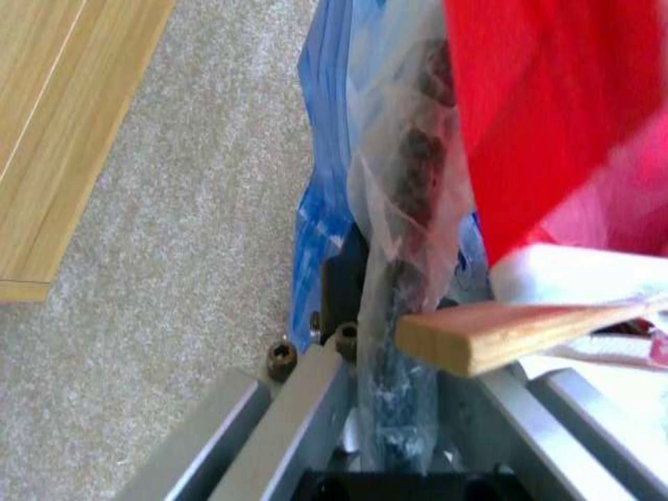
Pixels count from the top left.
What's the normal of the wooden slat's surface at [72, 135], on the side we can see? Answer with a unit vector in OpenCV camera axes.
x=0.89, y=0.44, z=-0.07
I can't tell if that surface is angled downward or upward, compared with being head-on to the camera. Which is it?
Down
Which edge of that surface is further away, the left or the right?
Right
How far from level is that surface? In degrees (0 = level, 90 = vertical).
90 degrees
